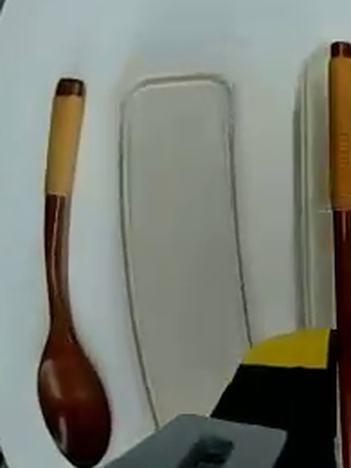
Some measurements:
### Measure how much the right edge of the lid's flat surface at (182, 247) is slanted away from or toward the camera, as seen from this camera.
14 deg toward

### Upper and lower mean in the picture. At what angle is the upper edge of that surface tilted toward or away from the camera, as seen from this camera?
2 deg toward

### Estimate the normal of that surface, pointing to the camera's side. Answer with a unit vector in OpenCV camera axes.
(-0.26, 0.01, -0.97)

